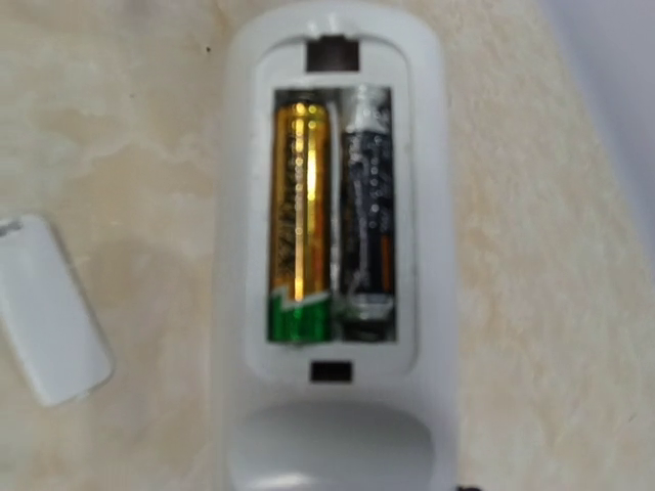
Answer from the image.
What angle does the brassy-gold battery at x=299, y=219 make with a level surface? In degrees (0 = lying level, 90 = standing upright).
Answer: 8°
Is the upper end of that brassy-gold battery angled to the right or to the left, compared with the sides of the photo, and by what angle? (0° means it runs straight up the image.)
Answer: to the right by 1°
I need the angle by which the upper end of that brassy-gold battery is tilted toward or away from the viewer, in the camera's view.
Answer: away from the viewer by 15°
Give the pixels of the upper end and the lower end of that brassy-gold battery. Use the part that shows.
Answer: x=302, y=94 and x=298, y=343
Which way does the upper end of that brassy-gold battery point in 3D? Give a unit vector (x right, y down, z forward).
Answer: [0.00, -0.98, 0.20]
